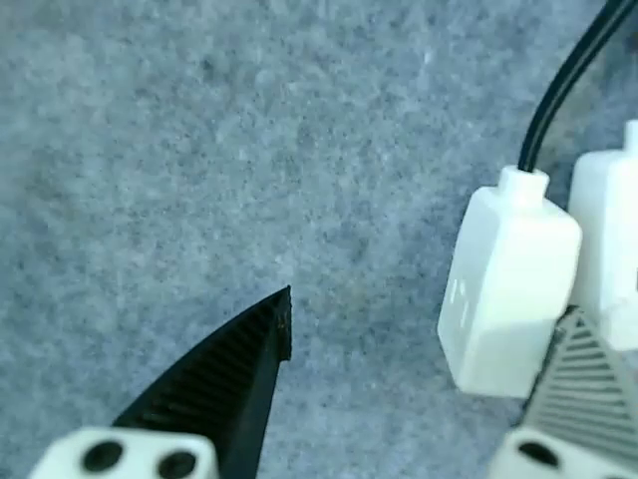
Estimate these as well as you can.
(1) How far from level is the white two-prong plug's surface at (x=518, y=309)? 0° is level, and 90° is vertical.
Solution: 8°.
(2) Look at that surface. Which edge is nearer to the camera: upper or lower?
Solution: Upper.
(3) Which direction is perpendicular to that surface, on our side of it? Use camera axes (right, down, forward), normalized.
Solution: x=-0.06, y=0.31, z=-0.95
